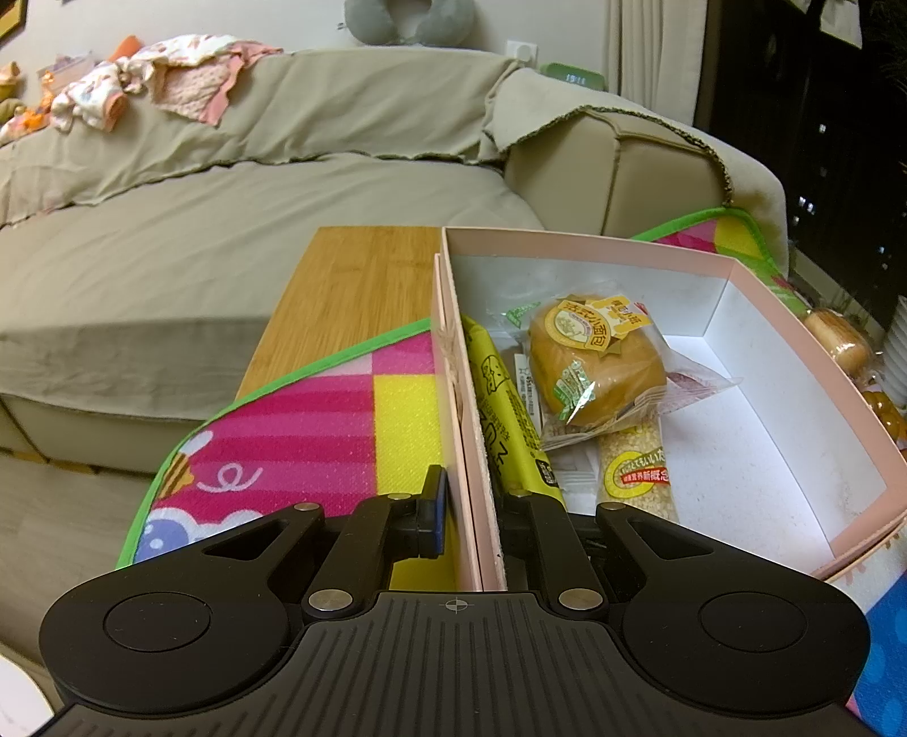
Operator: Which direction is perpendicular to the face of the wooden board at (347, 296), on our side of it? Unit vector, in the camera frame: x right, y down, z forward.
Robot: (0.06, -0.76, -0.64)
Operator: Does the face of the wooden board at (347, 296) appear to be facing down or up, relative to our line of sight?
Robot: Up.
